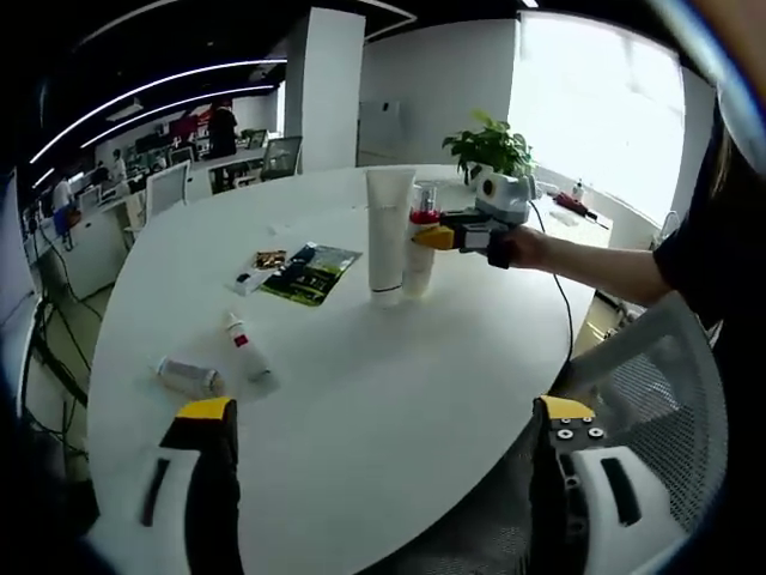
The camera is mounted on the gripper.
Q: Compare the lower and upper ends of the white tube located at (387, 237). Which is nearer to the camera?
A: upper
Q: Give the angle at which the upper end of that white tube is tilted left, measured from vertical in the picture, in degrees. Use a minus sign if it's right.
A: -1
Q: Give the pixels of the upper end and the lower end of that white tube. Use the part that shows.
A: (388, 169) and (385, 306)
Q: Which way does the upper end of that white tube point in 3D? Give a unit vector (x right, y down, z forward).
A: x=0.01, y=-0.81, z=-0.59
